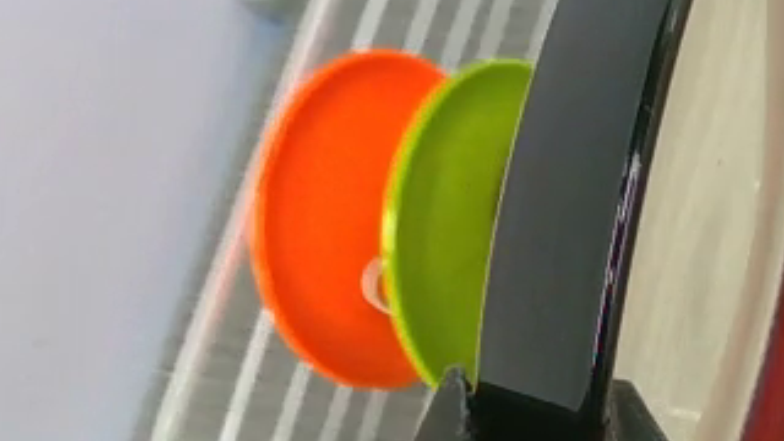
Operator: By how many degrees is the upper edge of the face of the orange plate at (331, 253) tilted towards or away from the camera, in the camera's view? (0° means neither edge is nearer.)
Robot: Away by 2°
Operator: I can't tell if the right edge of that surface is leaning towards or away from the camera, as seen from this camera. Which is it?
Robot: Away
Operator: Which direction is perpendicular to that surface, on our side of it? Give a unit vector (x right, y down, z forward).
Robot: x=0.71, y=-0.05, z=-0.70
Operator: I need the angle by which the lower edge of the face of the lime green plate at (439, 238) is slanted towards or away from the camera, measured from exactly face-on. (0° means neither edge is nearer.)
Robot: Towards by 2°
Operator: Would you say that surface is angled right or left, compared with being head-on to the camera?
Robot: Right
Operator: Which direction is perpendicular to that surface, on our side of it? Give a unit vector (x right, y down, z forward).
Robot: x=0.72, y=-0.03, z=-0.69
